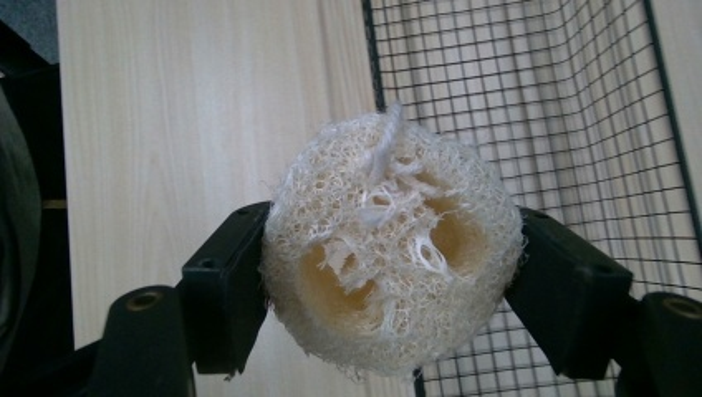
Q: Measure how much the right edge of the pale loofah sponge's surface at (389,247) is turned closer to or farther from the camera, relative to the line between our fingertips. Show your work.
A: Normal (right, down, forward): [-0.01, 0.16, -0.99]
Line between the fingertips: [1.00, 0.01, 0.01]
Result: Closer to the camera by 1°
